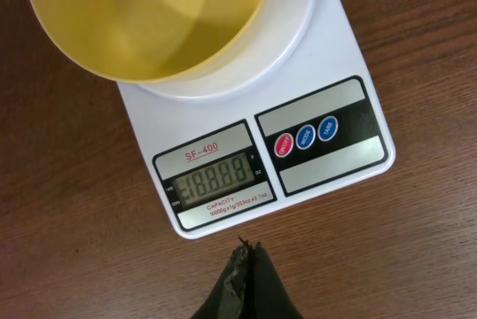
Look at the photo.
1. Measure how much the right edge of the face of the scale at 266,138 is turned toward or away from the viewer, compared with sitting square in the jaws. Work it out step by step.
Normal (right, down, forward): x=-0.15, y=0.12, z=-0.98
Line between the fingertips: x=1.00, y=0.01, z=-0.06
Result: Toward the viewer by 5 degrees
